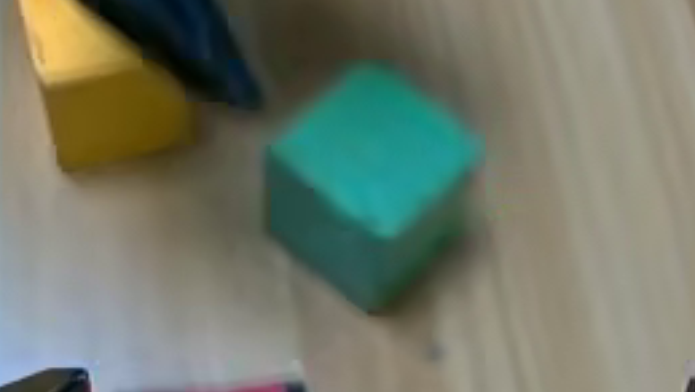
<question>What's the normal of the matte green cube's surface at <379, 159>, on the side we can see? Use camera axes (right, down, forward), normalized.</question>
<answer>[0.09, -0.56, -0.82]</answer>
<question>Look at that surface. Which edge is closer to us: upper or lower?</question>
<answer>Lower</answer>
